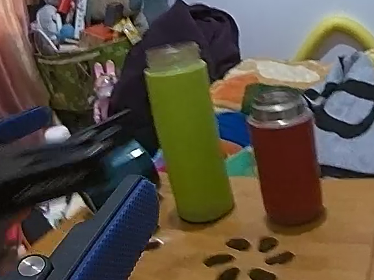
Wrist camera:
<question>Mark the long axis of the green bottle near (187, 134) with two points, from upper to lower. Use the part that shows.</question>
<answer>(172, 45) and (207, 222)</answer>
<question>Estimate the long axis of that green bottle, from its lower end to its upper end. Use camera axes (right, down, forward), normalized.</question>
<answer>x=-0.18, y=-0.94, z=-0.30</answer>
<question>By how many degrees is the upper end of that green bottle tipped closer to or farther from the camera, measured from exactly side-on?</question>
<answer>17° closer.</answer>
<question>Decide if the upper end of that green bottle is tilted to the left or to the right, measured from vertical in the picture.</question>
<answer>Left.</answer>
